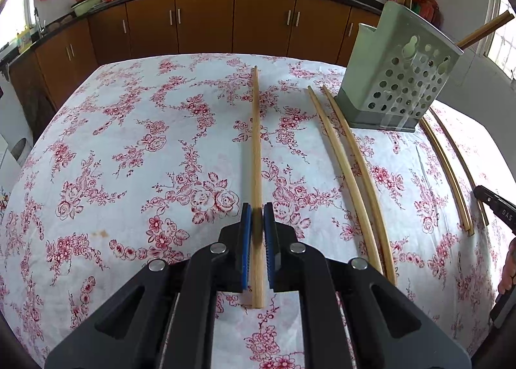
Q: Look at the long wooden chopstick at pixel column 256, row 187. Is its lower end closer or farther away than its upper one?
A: closer
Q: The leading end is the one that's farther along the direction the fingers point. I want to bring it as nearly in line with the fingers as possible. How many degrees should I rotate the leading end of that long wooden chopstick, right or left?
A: turn it right by 1°
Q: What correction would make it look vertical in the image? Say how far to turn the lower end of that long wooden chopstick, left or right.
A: turn it left by 1°
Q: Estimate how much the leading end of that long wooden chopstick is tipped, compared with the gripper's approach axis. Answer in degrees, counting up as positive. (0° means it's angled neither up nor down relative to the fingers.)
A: 36
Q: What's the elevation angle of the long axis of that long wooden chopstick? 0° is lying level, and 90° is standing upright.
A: 0°
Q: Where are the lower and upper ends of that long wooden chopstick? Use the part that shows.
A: column 258, row 308 and column 255, row 66
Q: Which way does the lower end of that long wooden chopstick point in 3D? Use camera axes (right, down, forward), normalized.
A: x=0.01, y=0.86, z=-0.52
